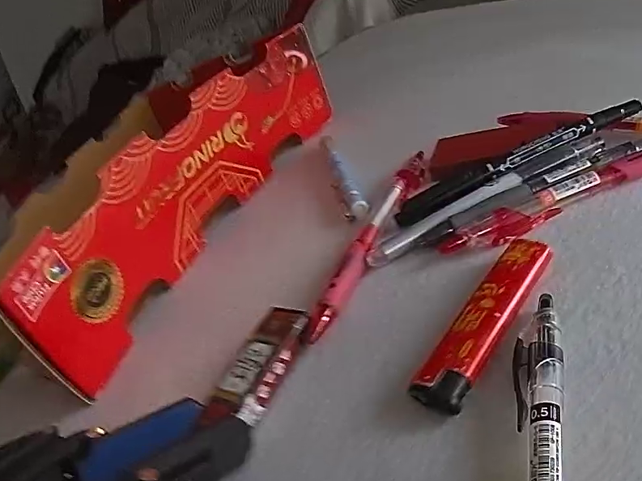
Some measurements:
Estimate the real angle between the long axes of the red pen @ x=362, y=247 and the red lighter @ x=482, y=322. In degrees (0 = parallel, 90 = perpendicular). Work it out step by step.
Ends: upper x=424, y=153; lower x=307, y=344
Axis, lower to upper (right, down, forward): [0.43, -0.62, 0.66]
Other ends: upper x=539, y=240; lower x=426, y=406
Other axis, lower to upper: [0.63, -0.62, 0.46]
Result: 16°.
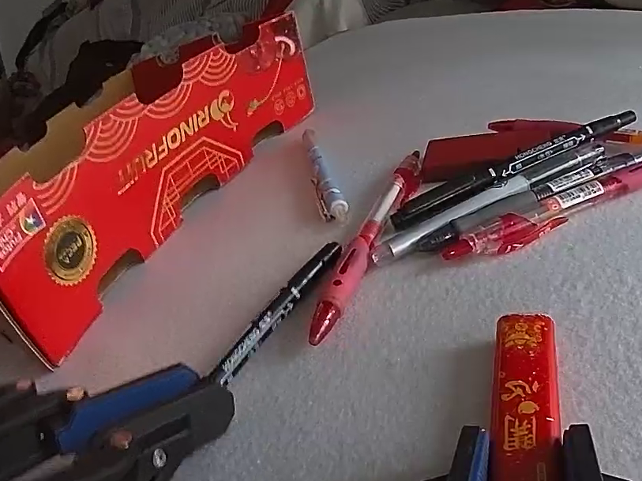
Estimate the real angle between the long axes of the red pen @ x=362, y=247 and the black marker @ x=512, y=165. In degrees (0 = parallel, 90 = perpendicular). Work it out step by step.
Ends: upper x=420, y=153; lower x=310, y=343
Axis, lower to upper (right, down, forward): [0.40, -0.58, 0.71]
Other ends: right x=635, y=113; left x=391, y=223
Other axis, left to right: [0.88, -0.47, -0.01]
Result: 52°.
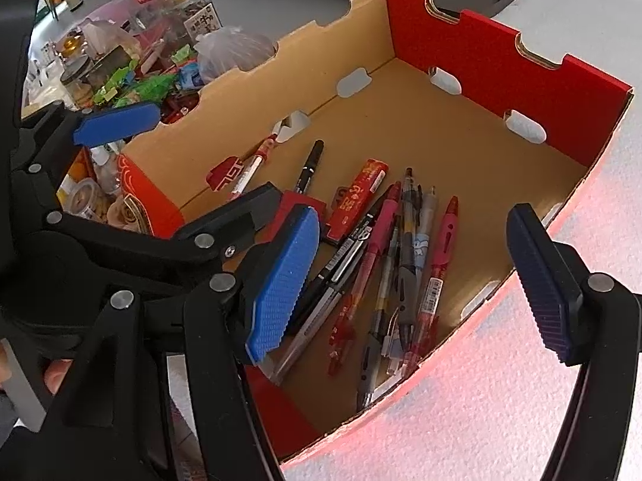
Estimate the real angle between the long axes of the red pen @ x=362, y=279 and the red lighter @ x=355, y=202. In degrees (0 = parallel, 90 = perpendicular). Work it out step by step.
Ends: upper x=398, y=182; lower x=326, y=373
Axis, lower to upper (right, down, forward): [0.40, -0.90, 0.19]
Other ends: upper x=381, y=161; lower x=328, y=243
Other axis, lower to upper: [0.54, -0.81, 0.20]
Result: 10°.
